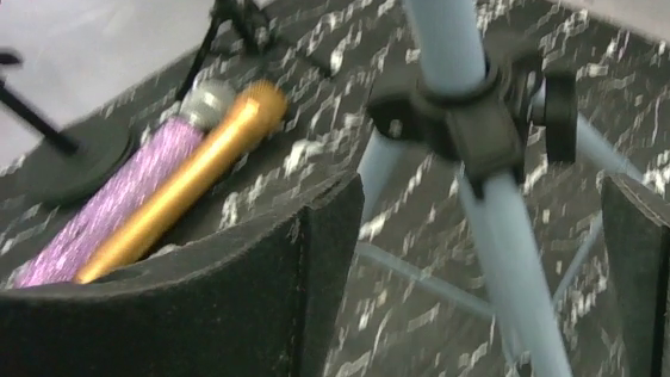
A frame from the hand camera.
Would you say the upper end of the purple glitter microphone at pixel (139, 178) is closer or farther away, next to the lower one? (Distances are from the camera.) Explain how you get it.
Ends: upper (227, 85); lower (27, 292)
Axis, lower to upper (right, down, forward): x=0.53, y=-0.80, z=0.30
Result: Farther away.
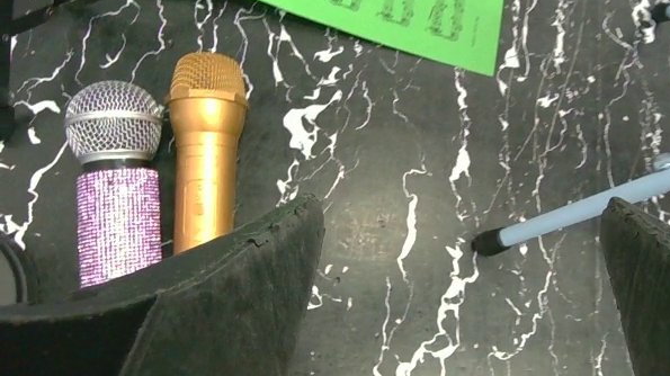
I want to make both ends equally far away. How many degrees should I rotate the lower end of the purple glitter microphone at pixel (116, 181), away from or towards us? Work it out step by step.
Ends: lower (120, 281); upper (111, 81)
Axis, upper to lower (right, down, forward): x=0.11, y=0.99, z=-0.09
Result: Turn it 8° away from us.
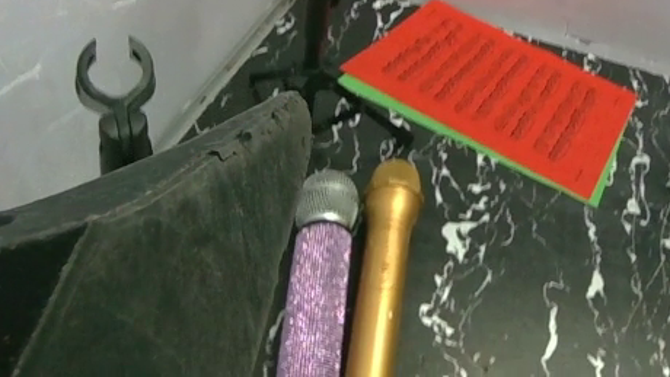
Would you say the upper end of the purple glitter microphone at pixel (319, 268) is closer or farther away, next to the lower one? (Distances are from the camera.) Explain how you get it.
Ends: upper (331, 170); lower (305, 376)
Axis, lower to upper (right, down, forward): x=0.07, y=-0.77, z=0.63
Result: Farther away.
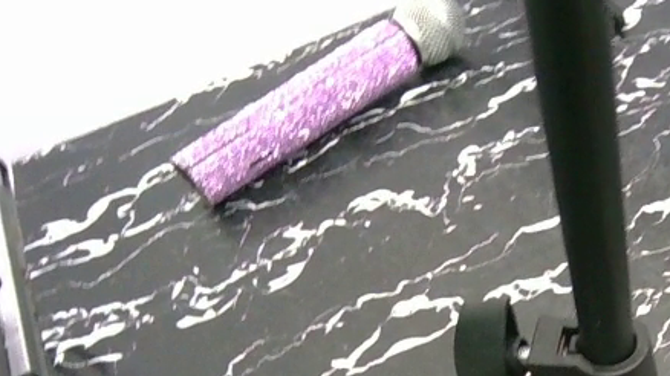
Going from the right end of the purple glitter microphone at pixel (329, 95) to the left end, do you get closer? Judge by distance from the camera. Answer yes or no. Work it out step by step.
Ends: left (188, 181); right (463, 13)
Axis, right to left (right, down, forward): x=-0.78, y=0.57, z=-0.27
Result: Yes.
